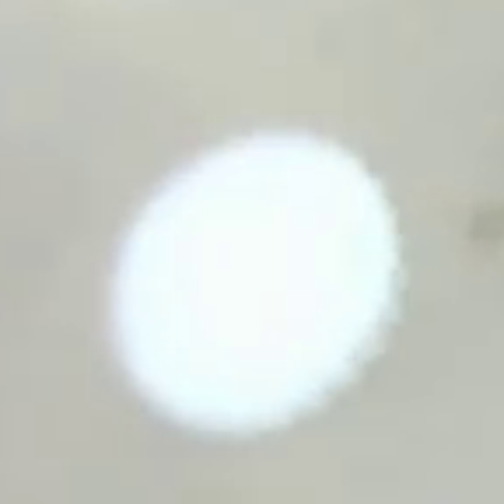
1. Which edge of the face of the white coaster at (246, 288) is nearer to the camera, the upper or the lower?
lower
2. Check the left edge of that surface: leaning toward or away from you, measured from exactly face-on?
away
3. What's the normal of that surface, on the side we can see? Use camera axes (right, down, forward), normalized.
[-0.40, -0.44, -0.80]
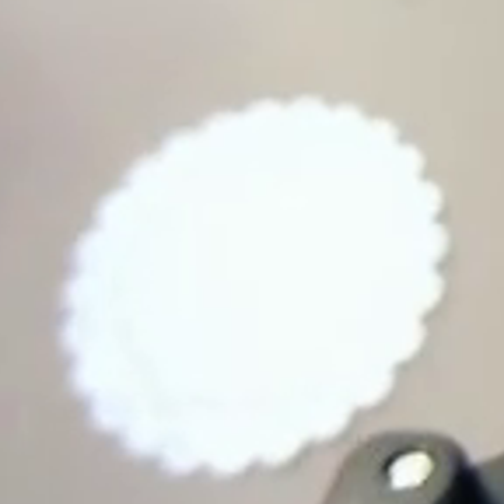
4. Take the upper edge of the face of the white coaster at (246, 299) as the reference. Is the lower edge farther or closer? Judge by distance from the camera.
closer
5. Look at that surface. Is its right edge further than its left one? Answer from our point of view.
no
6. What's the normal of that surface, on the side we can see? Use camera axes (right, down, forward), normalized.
[-0.44, -0.54, -0.71]
